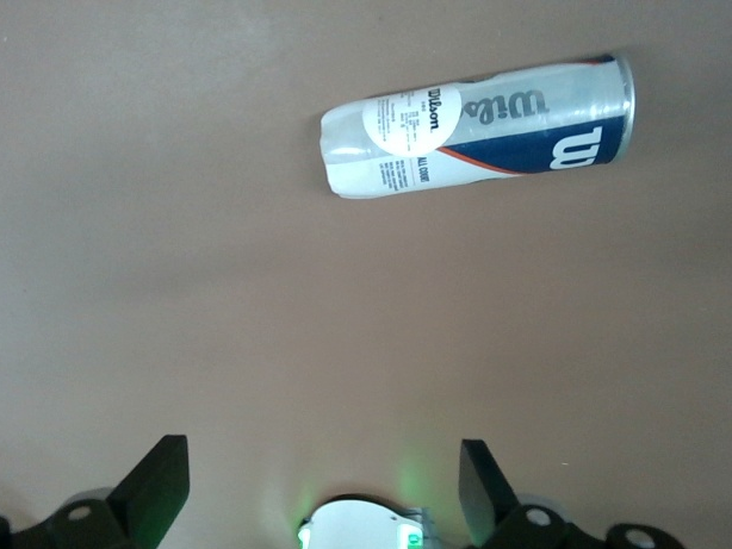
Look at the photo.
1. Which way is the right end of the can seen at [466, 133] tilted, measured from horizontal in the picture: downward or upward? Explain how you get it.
Ends: right [634, 101]; left [323, 161]
Result: Upward
